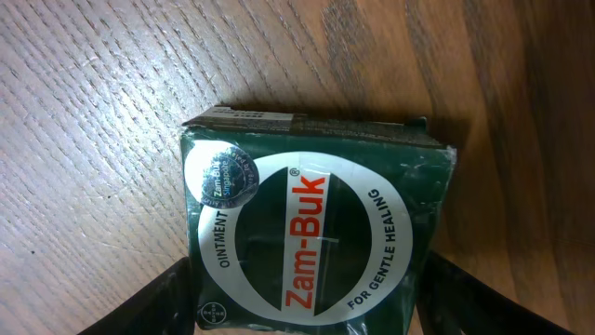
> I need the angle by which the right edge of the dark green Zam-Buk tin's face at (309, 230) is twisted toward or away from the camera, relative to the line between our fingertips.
toward by 3 deg
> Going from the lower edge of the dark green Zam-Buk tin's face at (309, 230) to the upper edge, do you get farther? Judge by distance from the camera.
no
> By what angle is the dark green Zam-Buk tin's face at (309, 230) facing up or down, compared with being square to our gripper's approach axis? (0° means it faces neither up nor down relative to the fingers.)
up by 5 deg
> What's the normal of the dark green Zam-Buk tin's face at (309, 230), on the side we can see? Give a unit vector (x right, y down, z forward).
(-0.05, 0.34, -0.94)
